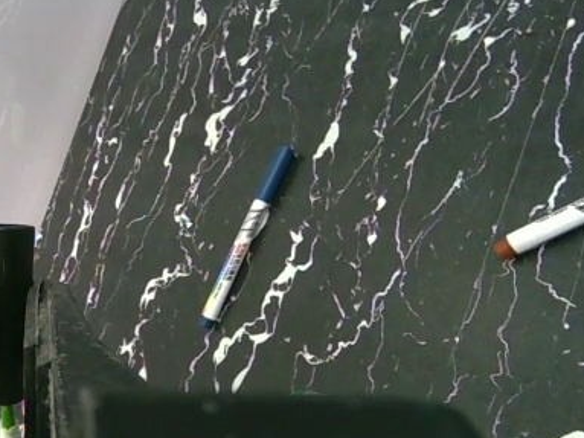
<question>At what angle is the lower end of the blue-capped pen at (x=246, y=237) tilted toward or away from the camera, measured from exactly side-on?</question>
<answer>0 degrees.</answer>
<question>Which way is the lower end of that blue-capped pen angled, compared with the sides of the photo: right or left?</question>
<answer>Left.</answer>
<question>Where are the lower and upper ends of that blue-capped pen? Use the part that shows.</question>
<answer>(x=203, y=326) and (x=290, y=145)</answer>
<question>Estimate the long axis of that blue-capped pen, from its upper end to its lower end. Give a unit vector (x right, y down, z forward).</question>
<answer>x=-0.42, y=0.91, z=-0.06</answer>
